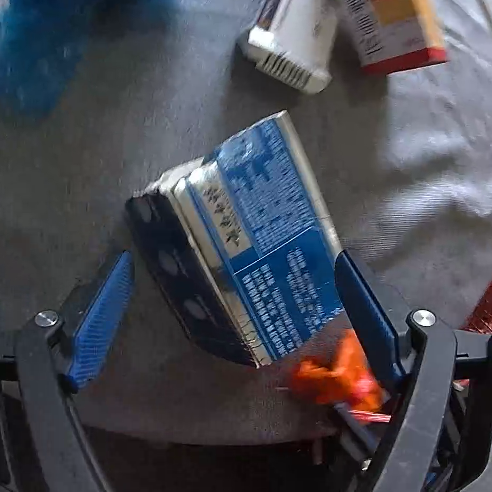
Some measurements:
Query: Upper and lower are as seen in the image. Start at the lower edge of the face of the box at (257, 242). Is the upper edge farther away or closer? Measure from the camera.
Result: Closer
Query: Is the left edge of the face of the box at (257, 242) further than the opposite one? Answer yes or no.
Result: No
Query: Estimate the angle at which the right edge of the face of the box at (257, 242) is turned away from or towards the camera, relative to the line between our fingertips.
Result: 18 deg away
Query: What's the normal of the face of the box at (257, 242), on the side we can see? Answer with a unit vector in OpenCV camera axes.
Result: (0.37, 0.16, -0.92)
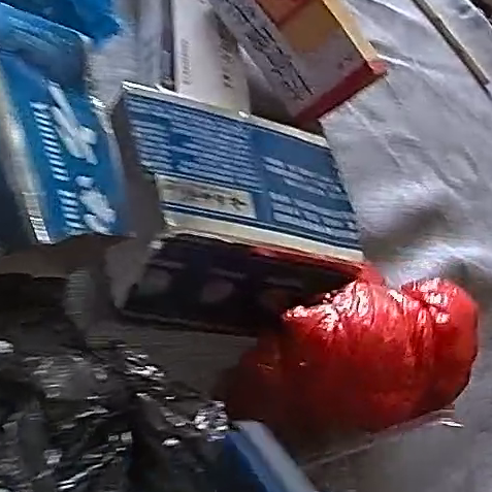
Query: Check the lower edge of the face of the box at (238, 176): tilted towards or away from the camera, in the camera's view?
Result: Towards
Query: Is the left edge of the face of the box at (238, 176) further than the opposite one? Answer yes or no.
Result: No
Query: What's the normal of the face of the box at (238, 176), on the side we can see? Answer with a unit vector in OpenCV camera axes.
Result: (0.56, -0.45, -0.70)
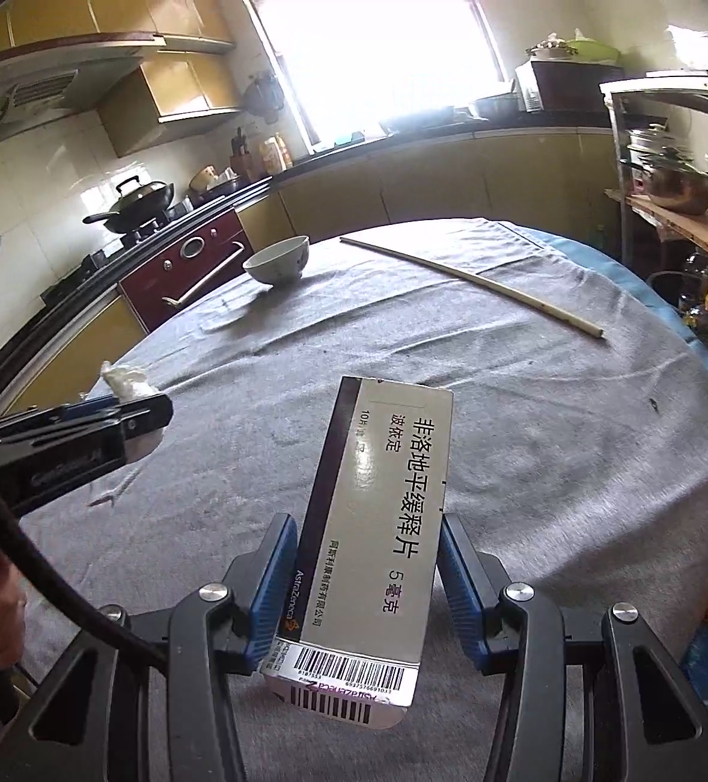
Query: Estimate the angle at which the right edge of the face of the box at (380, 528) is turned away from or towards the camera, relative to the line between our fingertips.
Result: 6 deg towards
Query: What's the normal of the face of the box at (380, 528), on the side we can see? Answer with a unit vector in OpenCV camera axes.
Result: (-0.11, -0.64, -0.76)
